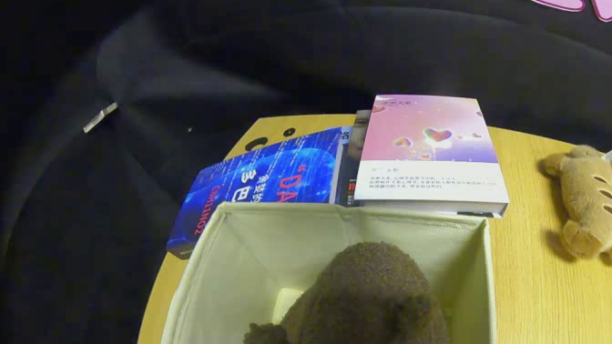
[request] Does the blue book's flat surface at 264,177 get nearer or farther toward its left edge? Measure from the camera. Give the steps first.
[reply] Normal (right, down, forward): [-0.46, -0.68, -0.57]
Result: Farther.
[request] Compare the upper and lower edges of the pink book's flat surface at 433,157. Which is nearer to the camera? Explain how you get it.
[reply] Normal (right, down, forward): [-0.24, -0.73, -0.64]
Result: The lower edge.
